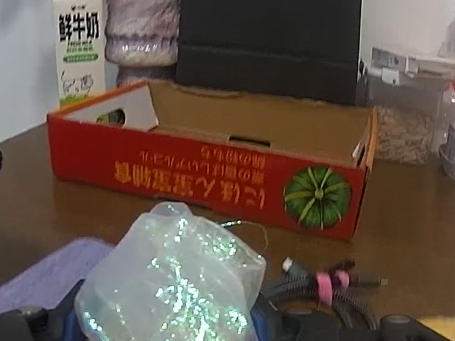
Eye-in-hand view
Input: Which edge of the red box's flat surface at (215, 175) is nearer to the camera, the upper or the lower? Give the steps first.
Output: Normal (right, down, forward): [-0.30, 0.37, -0.88]
Result: Upper.
